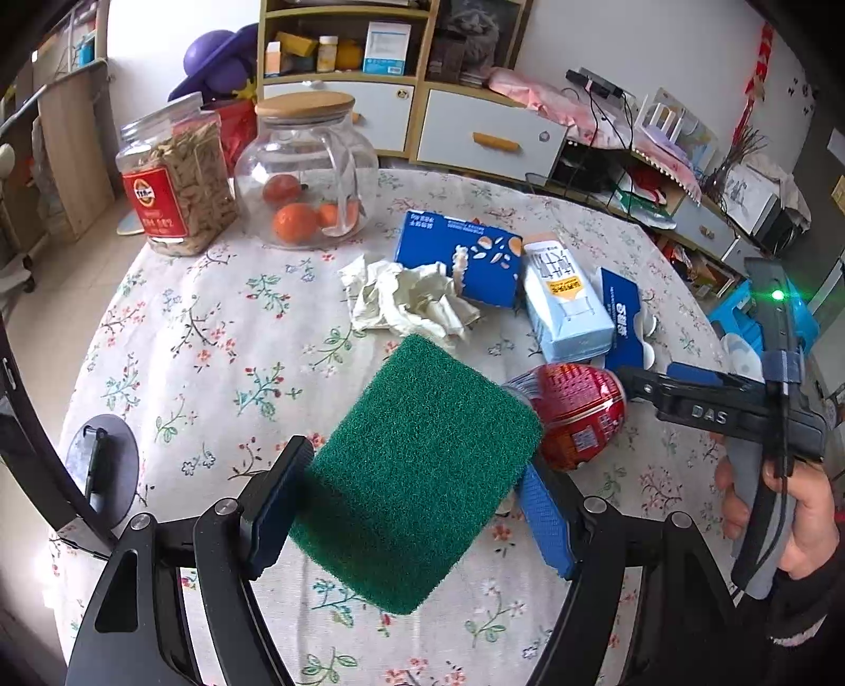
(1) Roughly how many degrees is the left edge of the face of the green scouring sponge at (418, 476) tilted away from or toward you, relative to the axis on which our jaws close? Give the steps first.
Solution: Normal (right, down, forward): [0.07, -0.35, -0.93]
Line between the fingertips: [1.00, 0.01, 0.04]
Result: toward by 2 degrees
